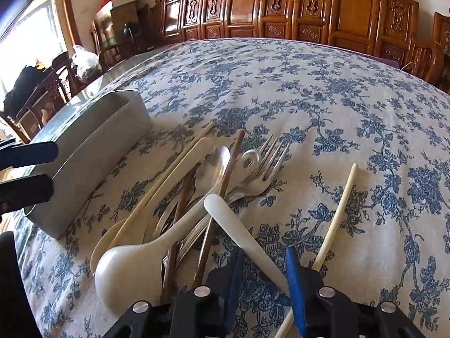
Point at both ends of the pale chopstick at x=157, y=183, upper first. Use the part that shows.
x=213, y=122 and x=110, y=250
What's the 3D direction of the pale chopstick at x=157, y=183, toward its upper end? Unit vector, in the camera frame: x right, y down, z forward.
x=0.41, y=-0.62, z=0.67
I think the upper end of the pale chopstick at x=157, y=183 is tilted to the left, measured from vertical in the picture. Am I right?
nope
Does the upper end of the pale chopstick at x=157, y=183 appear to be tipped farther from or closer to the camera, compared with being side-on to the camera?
farther
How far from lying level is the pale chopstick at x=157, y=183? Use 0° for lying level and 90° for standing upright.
8 degrees
